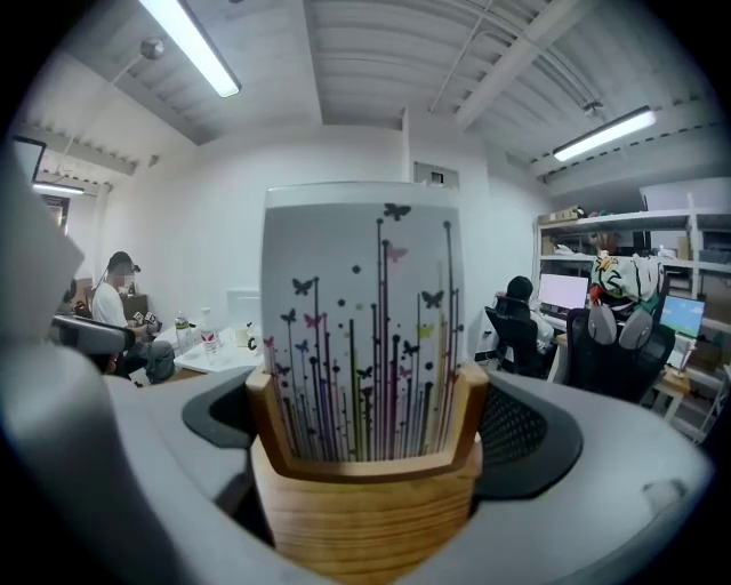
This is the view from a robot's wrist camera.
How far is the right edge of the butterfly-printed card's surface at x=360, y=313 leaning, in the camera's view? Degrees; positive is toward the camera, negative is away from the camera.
-1

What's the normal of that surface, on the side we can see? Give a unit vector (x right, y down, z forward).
[0.04, -0.01, -1.00]

